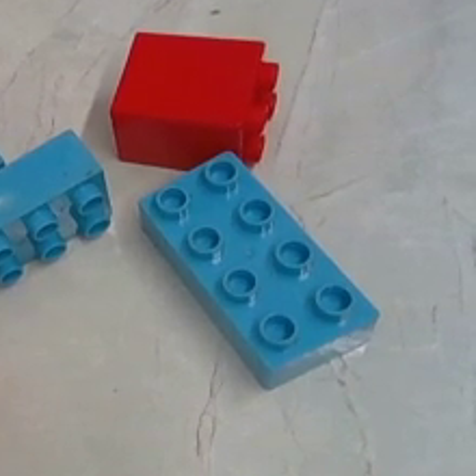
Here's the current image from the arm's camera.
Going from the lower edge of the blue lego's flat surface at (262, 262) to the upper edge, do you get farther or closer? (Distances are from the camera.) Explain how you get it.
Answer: Normal (right, down, forward): (-0.01, -0.42, -0.91)
Result: farther
